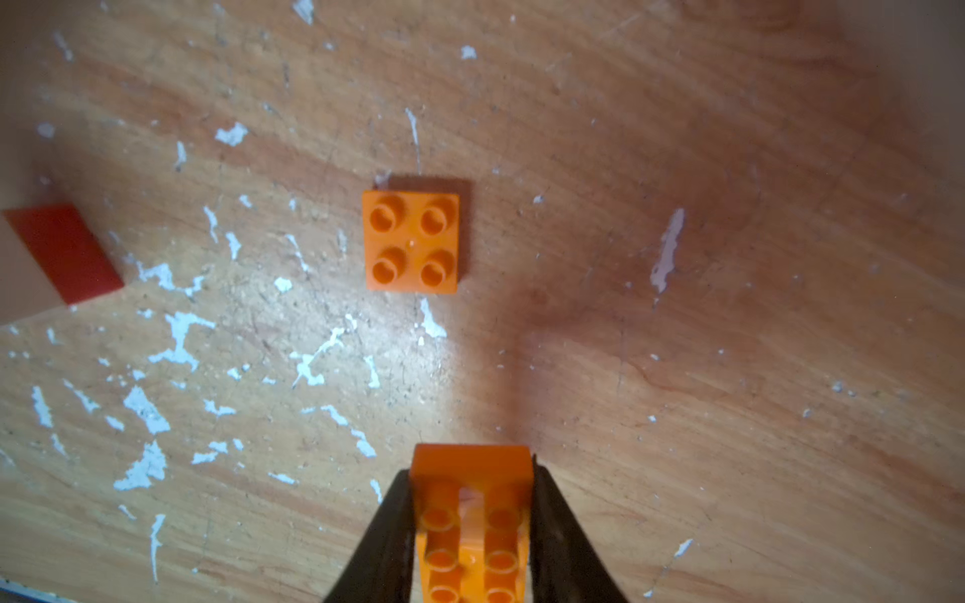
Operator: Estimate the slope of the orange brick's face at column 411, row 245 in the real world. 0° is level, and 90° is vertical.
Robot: 4 deg
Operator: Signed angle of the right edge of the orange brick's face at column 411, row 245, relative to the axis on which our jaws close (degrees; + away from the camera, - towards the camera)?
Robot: 0
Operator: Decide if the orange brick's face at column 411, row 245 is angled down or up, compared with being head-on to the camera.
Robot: Down
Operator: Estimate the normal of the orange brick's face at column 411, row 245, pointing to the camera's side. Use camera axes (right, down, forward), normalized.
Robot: x=0.03, y=0.29, z=-0.96
